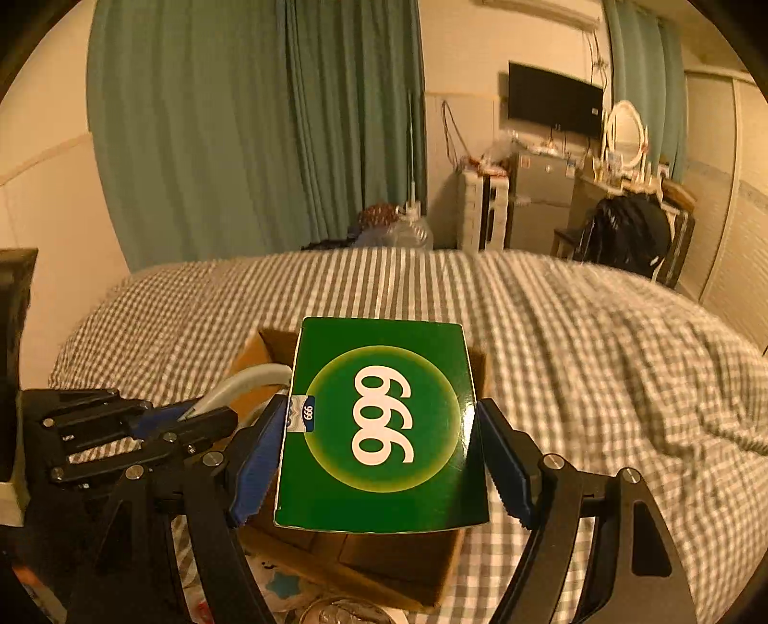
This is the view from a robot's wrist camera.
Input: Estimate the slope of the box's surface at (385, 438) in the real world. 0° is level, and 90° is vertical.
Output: 15°.
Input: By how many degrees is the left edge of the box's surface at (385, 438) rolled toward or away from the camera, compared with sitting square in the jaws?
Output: 2° toward.
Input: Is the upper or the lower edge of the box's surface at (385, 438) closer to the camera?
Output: Lower.
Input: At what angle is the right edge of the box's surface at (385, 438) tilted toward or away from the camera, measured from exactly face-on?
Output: 3° away.
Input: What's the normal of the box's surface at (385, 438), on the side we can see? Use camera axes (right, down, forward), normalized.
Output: (0.05, -0.63, -0.78)
